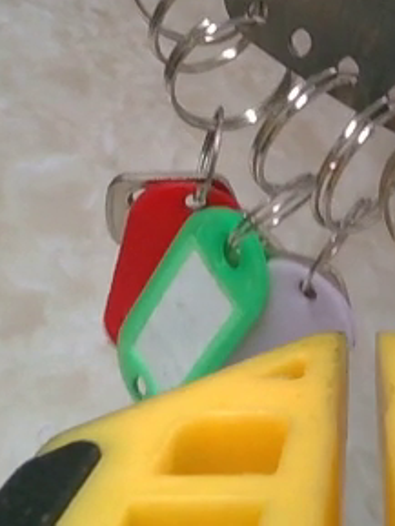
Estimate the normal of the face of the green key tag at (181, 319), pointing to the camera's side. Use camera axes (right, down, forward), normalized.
[-0.79, 0.17, -0.59]
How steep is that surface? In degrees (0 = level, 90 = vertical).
86°.
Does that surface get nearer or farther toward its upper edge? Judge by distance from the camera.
Nearer.
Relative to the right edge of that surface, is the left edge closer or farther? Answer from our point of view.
Farther.
